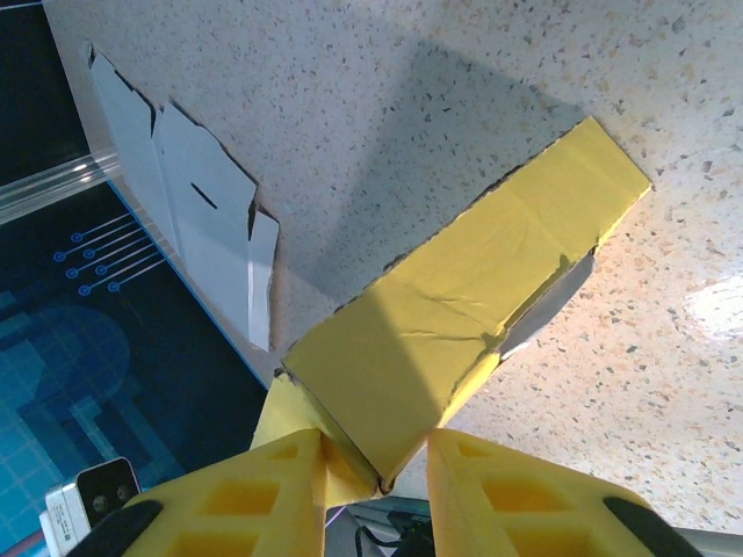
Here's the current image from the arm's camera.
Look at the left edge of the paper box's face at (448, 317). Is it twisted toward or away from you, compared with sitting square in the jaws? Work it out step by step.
Normal (right, down, forward): (0.30, -0.38, -0.87)
Line between the fingertips: (1.00, -0.01, -0.01)
Result: Toward me
